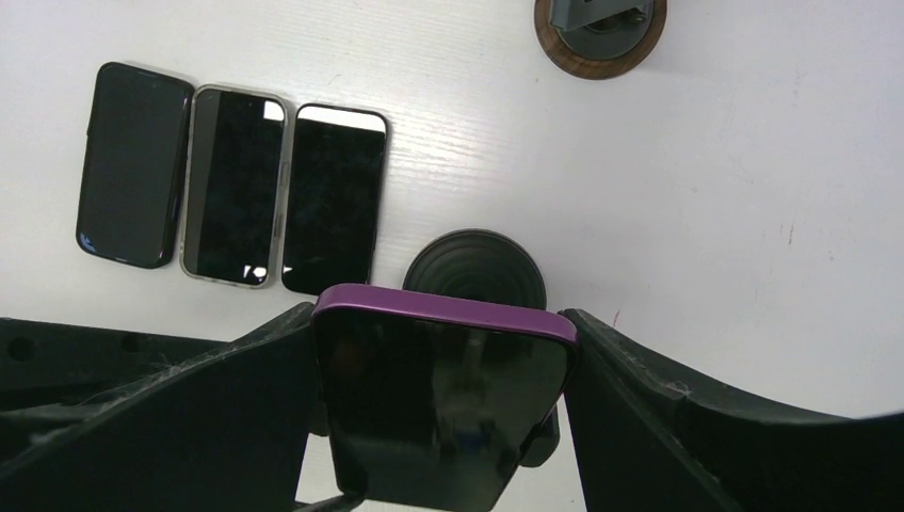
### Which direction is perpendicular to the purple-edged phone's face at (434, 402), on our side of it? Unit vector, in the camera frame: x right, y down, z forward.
(-0.05, 0.54, -0.84)

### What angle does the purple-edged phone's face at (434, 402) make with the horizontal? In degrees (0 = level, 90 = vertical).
25 deg

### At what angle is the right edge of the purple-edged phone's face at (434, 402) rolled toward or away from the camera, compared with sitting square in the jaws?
toward by 3 deg

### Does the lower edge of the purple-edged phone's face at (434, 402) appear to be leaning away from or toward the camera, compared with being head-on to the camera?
away

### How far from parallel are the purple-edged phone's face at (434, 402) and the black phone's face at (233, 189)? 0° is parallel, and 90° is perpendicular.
24 deg

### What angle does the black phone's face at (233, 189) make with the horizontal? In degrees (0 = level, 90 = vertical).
1 deg

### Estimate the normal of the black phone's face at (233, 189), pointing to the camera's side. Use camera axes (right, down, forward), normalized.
(-0.03, 0.16, -0.99)

